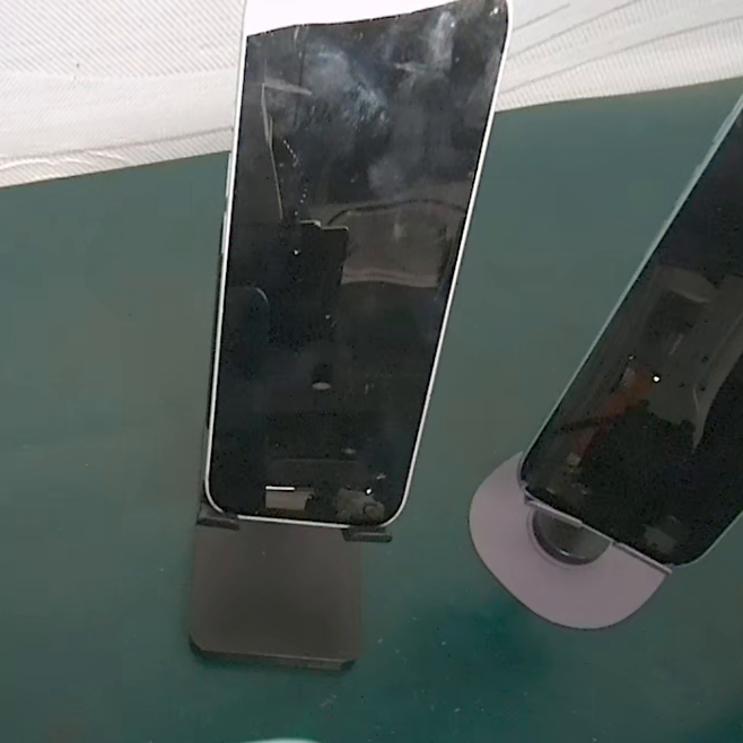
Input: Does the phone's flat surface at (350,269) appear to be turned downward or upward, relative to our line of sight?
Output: Downward.
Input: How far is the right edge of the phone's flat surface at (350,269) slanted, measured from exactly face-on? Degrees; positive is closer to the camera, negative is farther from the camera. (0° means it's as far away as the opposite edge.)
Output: -7
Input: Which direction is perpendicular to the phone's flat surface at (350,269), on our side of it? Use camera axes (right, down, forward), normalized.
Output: x=0.14, y=0.26, z=-0.96
